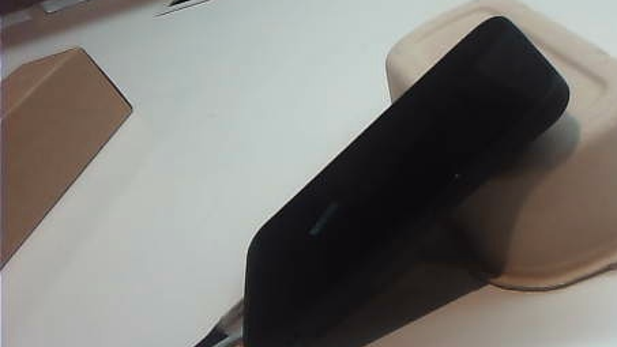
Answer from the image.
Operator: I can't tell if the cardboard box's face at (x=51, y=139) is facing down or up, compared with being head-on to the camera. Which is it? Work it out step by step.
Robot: Normal (right, down, forward): x=0.84, y=-0.15, z=-0.51
Result: up
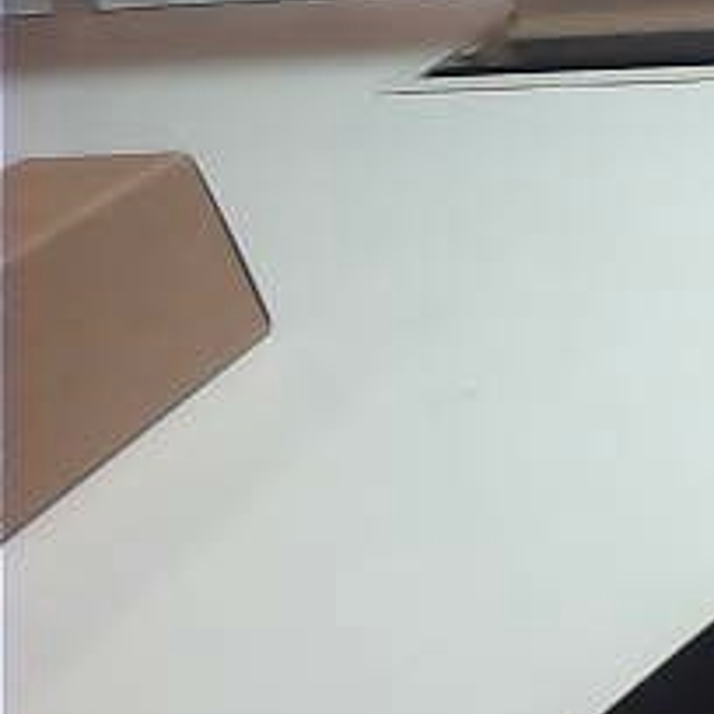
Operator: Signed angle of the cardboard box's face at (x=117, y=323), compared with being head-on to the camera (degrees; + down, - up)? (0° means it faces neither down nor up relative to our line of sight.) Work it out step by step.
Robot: Normal (right, down, forward): x=0.77, y=0.01, z=-0.64
Result: 0
